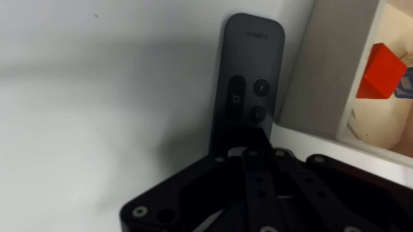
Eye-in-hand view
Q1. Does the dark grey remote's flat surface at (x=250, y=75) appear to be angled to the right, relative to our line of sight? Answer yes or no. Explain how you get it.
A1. Normal (right, down, forward): (0.22, 0.07, -0.97)
Result: Yes.

